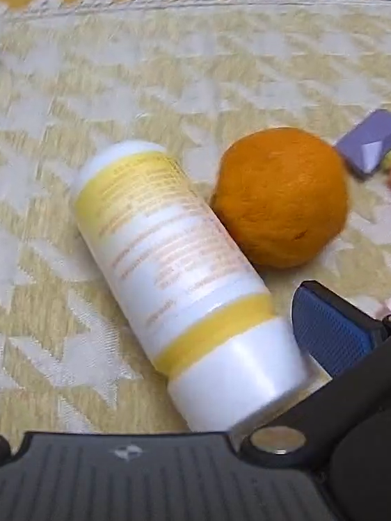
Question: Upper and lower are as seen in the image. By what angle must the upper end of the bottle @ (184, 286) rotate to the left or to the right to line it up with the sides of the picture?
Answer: Turn it right by 31°

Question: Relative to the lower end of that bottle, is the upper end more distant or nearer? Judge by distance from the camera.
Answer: More distant

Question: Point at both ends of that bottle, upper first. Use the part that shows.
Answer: (104, 150) and (264, 420)

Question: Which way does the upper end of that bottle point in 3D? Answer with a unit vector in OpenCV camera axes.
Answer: x=-0.48, y=-0.78, z=0.39

